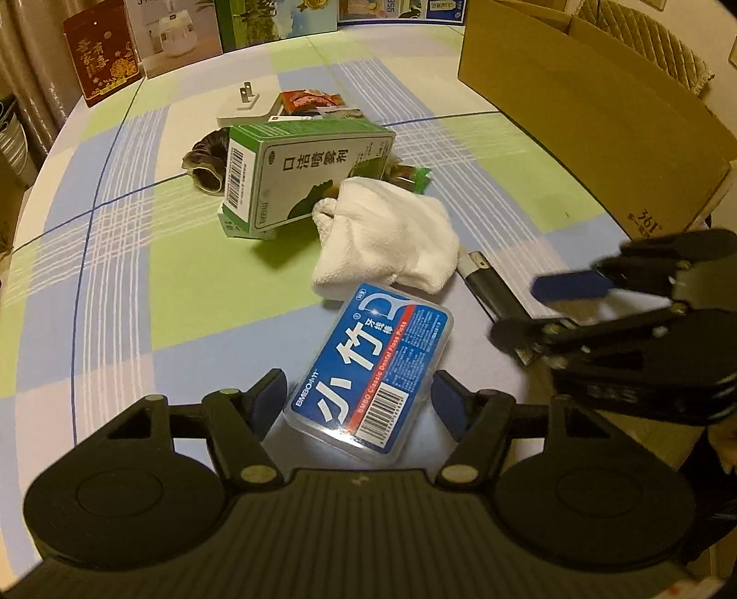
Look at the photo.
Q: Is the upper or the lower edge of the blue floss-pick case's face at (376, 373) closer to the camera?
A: lower
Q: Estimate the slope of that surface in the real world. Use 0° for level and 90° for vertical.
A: 2 deg
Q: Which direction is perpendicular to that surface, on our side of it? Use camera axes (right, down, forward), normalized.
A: x=0.04, y=-0.51, z=-0.86
